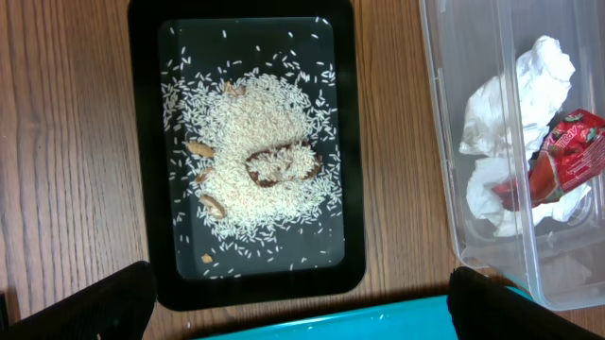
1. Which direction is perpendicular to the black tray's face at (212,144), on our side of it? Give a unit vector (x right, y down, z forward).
x=0.12, y=0.04, z=-0.99
